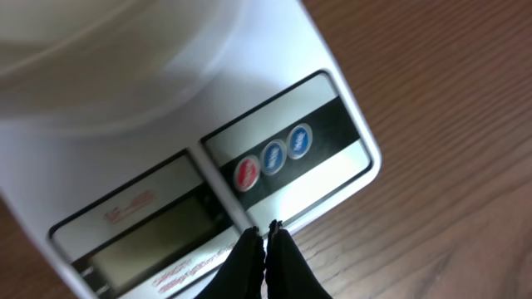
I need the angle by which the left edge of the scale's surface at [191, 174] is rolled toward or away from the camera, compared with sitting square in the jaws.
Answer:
toward by 10°
